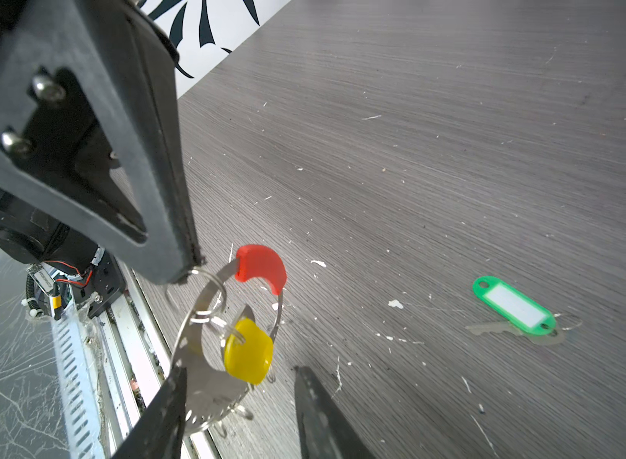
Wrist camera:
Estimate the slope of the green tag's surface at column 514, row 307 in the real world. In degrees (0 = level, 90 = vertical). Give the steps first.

Normal (right, down, forward): x=-0.20, y=-0.58, z=-0.79
Up: x=-0.14, y=-0.55, z=-0.83
Result: 5 deg

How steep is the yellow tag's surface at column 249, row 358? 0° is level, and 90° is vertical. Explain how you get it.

Normal (right, down, forward): x=0.80, y=0.05, z=-0.59
Up: x=-0.14, y=-0.55, z=-0.83
Result: 69 deg

